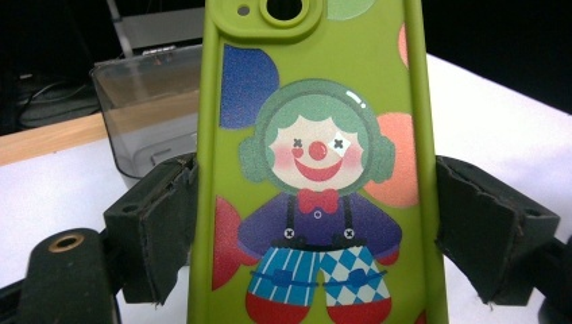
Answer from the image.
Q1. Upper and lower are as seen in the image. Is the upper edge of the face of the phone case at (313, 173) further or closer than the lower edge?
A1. further

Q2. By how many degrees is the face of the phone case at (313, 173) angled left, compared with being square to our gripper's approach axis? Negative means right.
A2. -1

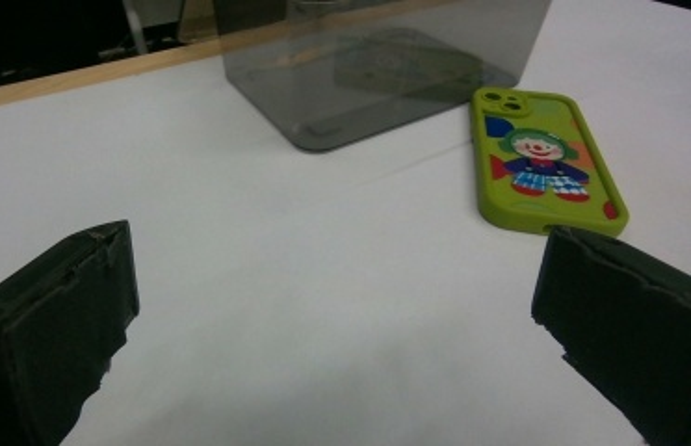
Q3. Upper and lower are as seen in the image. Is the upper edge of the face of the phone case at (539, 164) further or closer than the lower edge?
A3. further

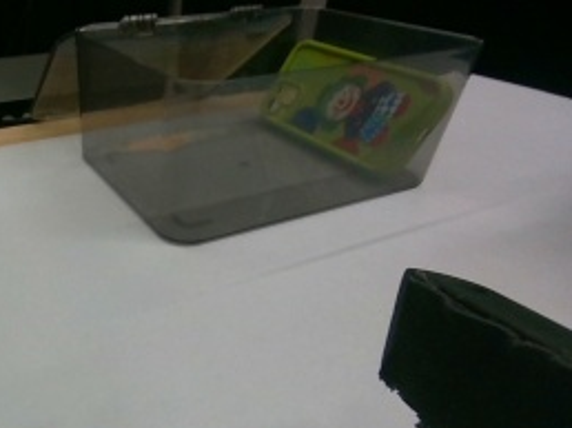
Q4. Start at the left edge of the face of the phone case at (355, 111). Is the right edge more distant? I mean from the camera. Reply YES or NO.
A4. YES

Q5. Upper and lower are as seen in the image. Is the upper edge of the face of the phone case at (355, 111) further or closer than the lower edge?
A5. closer

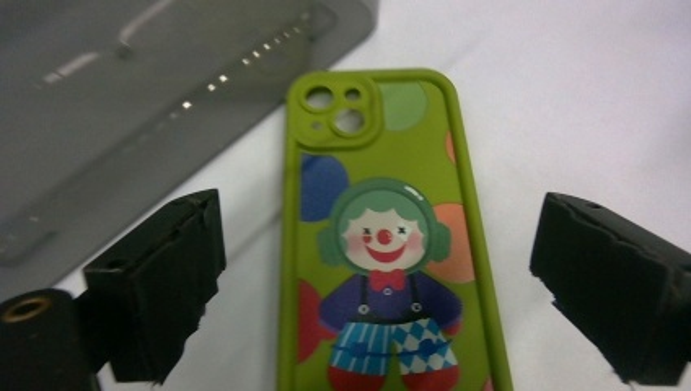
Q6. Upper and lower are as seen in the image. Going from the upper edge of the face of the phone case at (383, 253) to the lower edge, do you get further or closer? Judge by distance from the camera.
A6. closer

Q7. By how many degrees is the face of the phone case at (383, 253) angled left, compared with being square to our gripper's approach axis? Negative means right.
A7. 0

